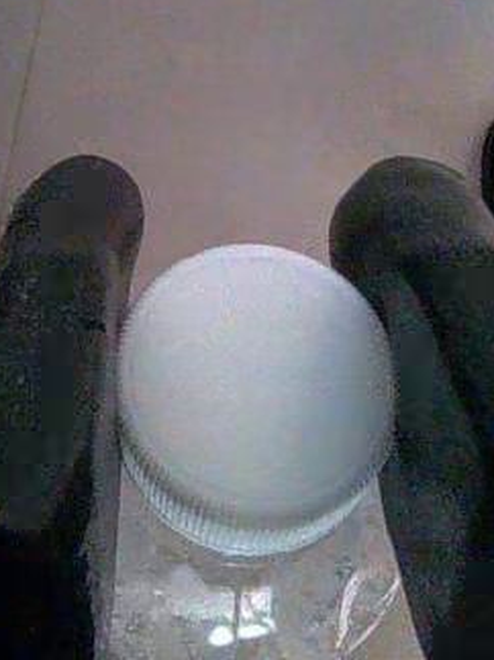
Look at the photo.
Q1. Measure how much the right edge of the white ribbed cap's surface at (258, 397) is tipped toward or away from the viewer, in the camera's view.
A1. 9° away.

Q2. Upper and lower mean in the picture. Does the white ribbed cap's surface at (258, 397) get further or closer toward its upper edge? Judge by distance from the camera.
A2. Further.

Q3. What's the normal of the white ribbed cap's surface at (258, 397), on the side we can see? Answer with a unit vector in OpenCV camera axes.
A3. [0.14, -0.35, -0.93]

